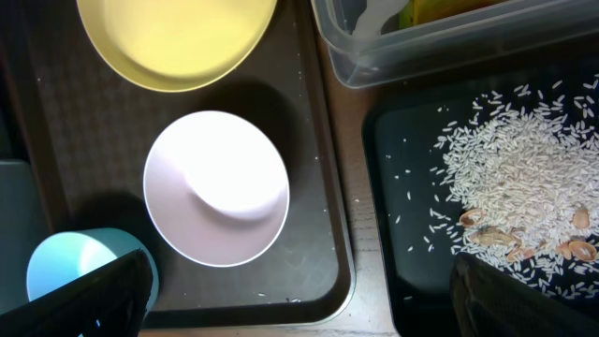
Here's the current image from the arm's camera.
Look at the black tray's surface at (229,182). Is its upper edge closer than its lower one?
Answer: Yep
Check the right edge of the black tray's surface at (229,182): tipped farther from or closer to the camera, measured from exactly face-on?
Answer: Closer
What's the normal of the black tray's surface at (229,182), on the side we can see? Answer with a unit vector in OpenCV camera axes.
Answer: x=-0.20, y=0.13, z=-0.97
